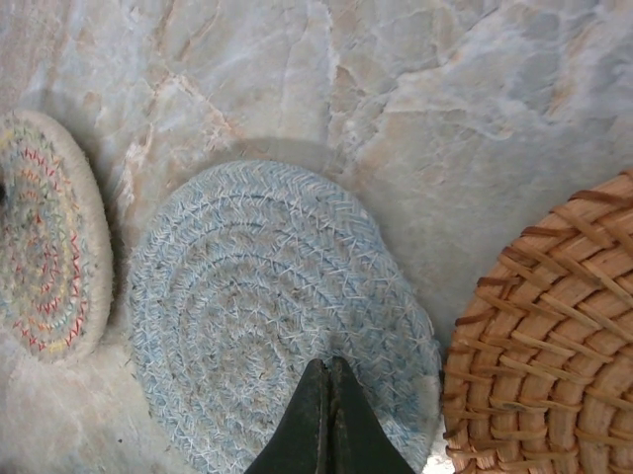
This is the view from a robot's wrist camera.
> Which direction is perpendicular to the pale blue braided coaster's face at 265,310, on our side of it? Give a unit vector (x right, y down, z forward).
[-0.48, 0.16, -0.86]
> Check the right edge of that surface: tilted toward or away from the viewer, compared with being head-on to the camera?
toward the viewer
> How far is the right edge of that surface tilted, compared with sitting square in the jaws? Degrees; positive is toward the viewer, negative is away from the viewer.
27
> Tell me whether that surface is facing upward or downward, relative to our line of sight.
downward
